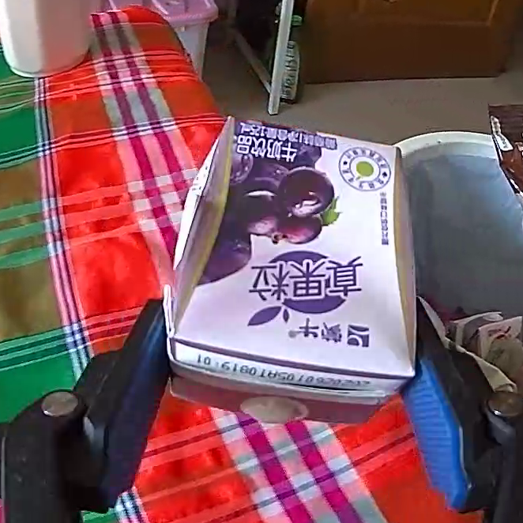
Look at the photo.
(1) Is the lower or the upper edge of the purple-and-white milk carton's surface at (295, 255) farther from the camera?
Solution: Upper
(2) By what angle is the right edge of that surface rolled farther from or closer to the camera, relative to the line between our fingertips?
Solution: 5° farther
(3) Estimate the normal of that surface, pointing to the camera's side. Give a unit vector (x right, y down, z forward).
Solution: [0.06, -0.48, -0.87]
